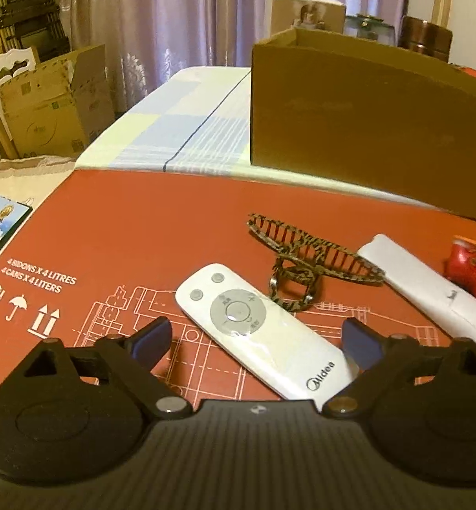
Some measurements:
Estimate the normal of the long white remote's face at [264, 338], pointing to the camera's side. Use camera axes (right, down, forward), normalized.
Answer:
(-0.03, -0.64, -0.77)
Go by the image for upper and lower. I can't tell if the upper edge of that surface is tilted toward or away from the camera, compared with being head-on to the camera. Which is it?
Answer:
Away.
